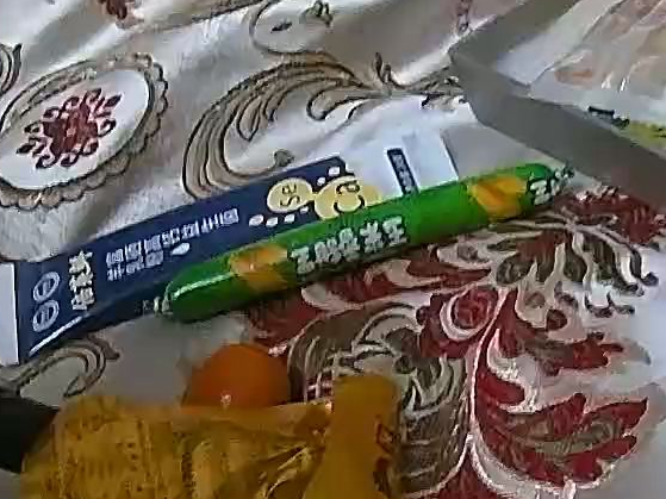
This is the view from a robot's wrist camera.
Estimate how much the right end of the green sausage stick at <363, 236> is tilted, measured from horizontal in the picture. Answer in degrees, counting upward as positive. 18
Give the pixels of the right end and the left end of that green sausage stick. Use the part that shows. <571, 175> and <161, 310>
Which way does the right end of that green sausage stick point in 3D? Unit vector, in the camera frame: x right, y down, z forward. [0.95, -0.31, -0.01]
